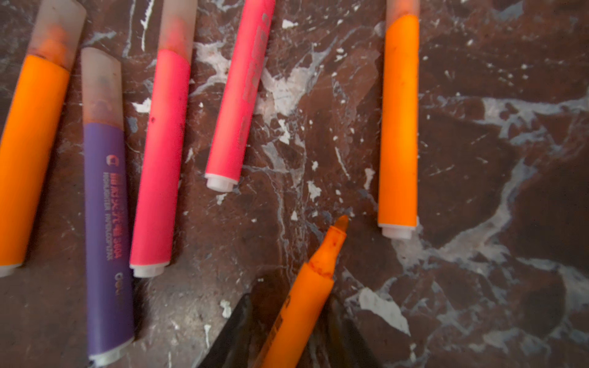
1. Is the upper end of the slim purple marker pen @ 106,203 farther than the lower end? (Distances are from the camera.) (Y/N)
Y
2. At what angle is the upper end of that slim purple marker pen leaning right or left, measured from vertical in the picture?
Left by 2 degrees.
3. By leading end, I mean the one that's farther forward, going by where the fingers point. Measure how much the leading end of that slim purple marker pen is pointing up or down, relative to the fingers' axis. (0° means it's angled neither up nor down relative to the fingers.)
Up by 56 degrees.
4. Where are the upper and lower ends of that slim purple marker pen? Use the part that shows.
100,50 and 112,362
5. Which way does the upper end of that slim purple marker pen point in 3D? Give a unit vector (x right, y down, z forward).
(-0.15, -0.98, 0.13)
